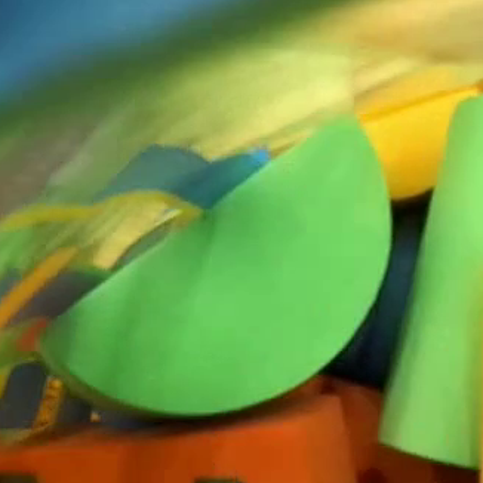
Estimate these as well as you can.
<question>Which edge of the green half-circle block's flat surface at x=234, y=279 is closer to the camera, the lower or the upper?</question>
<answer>the lower edge</answer>
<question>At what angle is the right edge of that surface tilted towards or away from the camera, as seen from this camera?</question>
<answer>towards the camera by 7°</answer>
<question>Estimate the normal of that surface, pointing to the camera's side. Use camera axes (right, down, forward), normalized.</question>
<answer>[-0.11, -0.22, -0.97]</answer>
